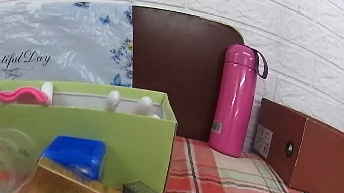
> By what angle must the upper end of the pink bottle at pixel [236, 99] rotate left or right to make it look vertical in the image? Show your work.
Ends: upper [248, 45]; lower [220, 153]
Result: Turn it 14° left
